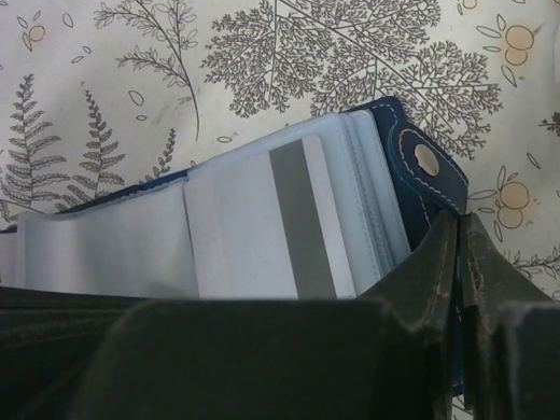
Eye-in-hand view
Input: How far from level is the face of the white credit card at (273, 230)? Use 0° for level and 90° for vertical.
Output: 5°
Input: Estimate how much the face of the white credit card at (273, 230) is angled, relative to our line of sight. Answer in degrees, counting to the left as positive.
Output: 31
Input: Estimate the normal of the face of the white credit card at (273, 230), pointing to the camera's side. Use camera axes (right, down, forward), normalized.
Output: [-0.51, -0.11, -0.85]
